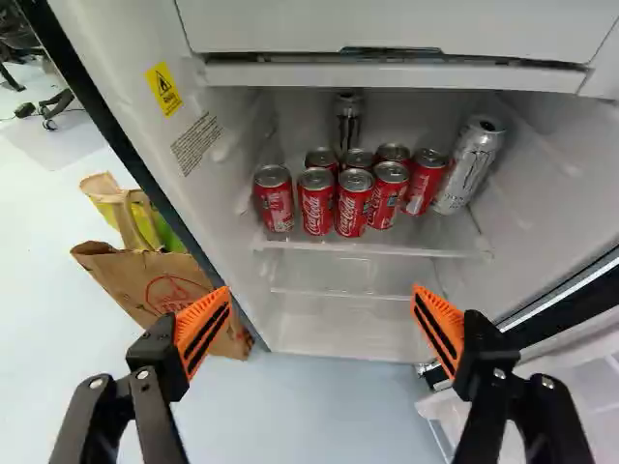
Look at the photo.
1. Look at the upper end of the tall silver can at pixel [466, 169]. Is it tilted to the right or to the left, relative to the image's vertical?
to the right
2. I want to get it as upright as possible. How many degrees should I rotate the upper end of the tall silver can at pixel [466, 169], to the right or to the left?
turn it 2° to the right
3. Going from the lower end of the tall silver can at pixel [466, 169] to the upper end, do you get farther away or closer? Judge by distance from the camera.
closer
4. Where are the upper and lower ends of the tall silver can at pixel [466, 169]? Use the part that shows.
[491, 116] and [444, 215]
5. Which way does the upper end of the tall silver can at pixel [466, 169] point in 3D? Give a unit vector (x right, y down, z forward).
x=-0.06, y=-0.71, z=-0.71
